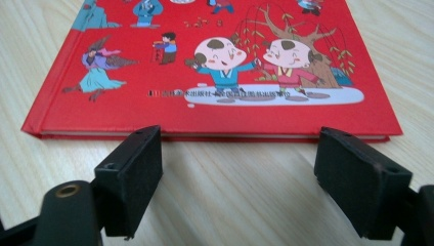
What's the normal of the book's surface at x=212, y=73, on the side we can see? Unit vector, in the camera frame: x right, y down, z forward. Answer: x=0.00, y=-0.48, z=-0.88
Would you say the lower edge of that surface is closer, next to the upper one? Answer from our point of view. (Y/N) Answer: Y
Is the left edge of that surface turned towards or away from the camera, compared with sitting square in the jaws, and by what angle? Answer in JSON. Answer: {"direction": "away", "degrees": 1}
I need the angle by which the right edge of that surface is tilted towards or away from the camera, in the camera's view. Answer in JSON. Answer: {"direction": "towards", "degrees": 2}
